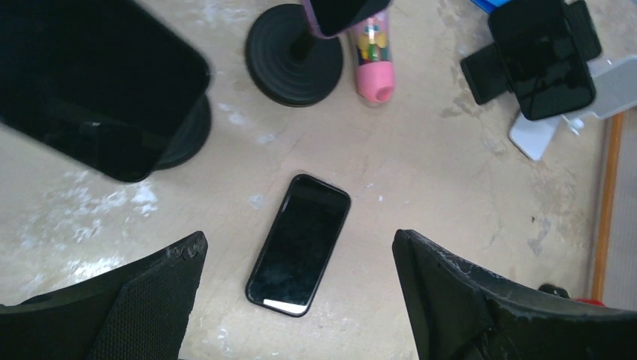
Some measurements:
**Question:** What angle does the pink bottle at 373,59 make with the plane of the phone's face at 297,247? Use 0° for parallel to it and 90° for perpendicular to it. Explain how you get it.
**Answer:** Ends: upper 369,12; lower 377,102
Axis, lower to upper (right, down, forward): [-0.11, -0.99, -0.10]
Other normal: [0.29, -0.01, -0.96]
Result: 4 deg

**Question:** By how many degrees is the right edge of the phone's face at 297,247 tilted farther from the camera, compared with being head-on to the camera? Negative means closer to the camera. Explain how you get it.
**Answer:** Normal (right, down, forward): [0.29, -0.01, -0.96]
Result: 14

